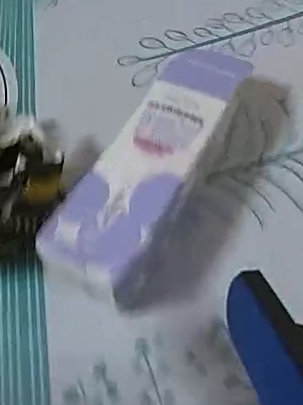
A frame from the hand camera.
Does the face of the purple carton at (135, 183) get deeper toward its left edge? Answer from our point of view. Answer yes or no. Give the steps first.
Normal (right, down, forward): (-0.17, -0.47, -0.87)
Result: Yes
